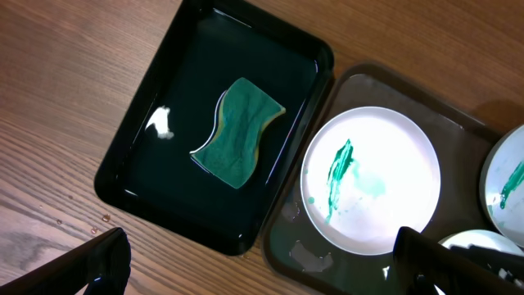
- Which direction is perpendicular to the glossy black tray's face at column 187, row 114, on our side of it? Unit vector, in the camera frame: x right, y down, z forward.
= x=0.10, y=-0.03, z=-0.99
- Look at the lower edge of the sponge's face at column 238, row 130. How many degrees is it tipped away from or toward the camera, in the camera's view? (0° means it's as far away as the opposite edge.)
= 5 degrees toward
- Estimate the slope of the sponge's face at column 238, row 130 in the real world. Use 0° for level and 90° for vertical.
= 1 degree
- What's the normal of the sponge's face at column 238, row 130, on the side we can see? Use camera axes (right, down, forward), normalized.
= x=0.10, y=-0.02, z=-1.00
